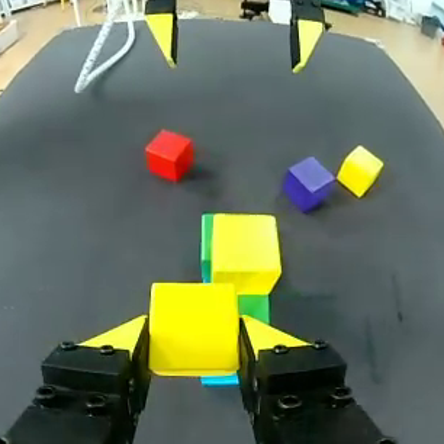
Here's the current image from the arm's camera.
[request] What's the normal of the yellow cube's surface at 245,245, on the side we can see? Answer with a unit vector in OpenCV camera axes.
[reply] x=0.06, y=-0.53, z=-0.84
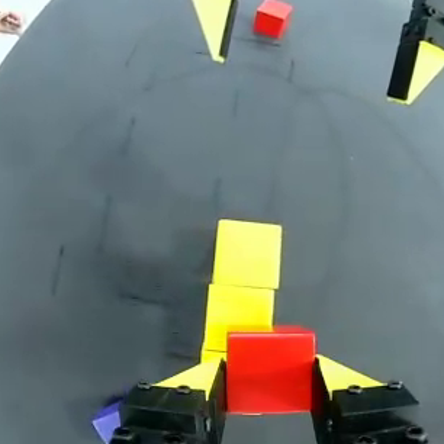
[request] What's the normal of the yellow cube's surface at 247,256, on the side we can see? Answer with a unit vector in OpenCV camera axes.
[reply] x=0.06, y=-0.24, z=-0.97
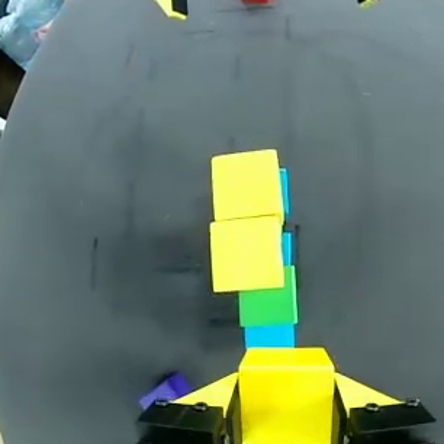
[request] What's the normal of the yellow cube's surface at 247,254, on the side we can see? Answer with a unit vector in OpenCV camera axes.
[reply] x=-0.21, y=-0.21, z=-0.96
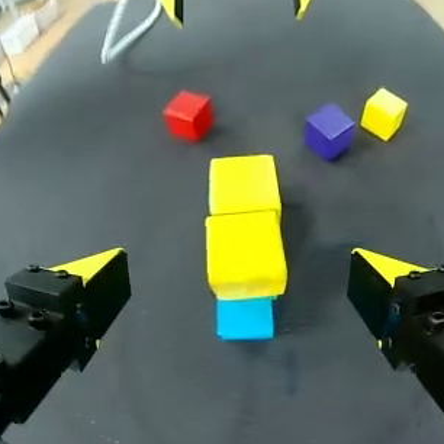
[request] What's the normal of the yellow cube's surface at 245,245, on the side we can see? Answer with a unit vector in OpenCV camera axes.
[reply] x=-0.13, y=-0.44, z=-0.89
